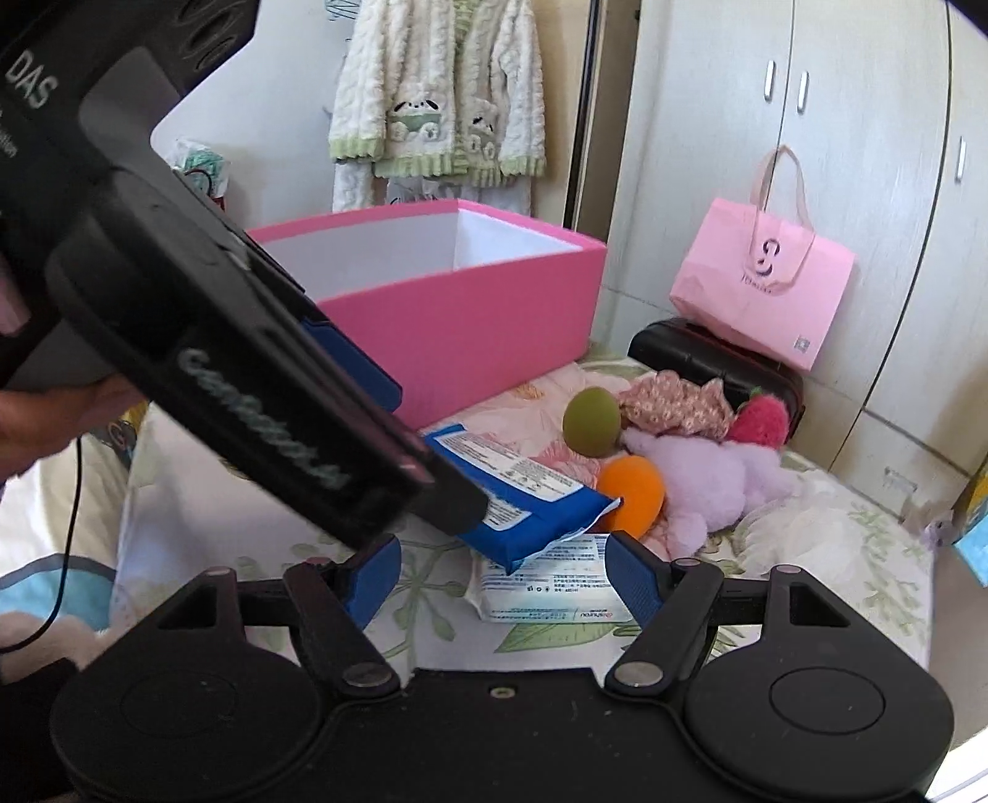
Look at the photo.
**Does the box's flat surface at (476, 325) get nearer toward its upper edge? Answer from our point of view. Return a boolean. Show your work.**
Normal (right, down, forward): x=0.68, y=0.47, z=-0.56
Result: True

